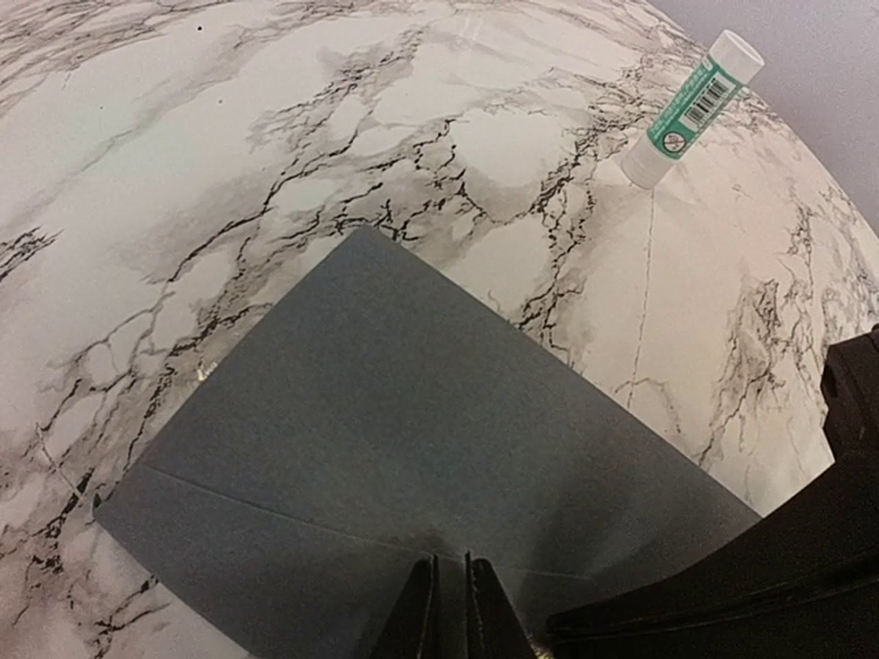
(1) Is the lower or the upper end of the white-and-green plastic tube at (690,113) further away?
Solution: Lower
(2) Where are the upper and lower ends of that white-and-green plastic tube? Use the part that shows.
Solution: (748,44) and (631,180)
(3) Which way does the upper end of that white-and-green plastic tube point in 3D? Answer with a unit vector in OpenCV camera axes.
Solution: x=0.27, y=-0.41, z=-0.87
